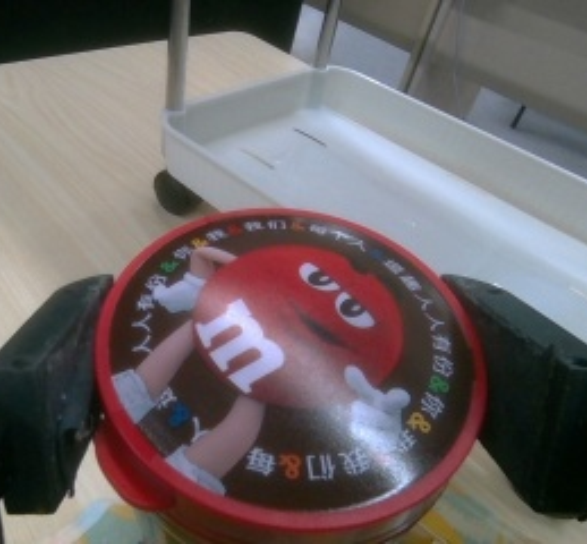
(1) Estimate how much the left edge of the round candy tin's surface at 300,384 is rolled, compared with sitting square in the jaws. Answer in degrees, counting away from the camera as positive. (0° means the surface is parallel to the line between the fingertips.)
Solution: -2
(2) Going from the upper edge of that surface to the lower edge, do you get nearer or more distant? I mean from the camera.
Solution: nearer
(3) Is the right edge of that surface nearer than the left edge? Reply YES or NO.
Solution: NO
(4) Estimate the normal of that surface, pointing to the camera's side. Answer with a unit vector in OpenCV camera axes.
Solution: x=0.14, y=-0.66, z=-0.74
